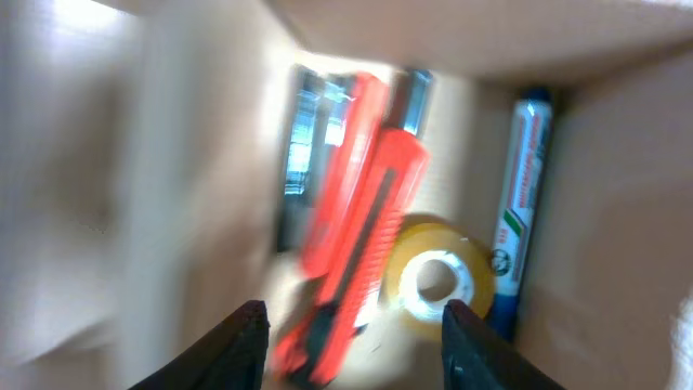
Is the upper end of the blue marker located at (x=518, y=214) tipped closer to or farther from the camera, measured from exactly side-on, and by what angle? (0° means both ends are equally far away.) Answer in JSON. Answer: {"direction": "closer", "degrees": 4}
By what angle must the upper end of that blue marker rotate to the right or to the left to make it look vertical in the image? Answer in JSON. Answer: {"turn": "left", "degrees": 8}
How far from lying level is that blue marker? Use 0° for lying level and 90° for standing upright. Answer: 3 deg.
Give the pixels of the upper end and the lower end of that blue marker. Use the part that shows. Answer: (x=535, y=89) and (x=499, y=337)
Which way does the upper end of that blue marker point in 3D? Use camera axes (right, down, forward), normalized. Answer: [0.11, -0.99, -0.07]
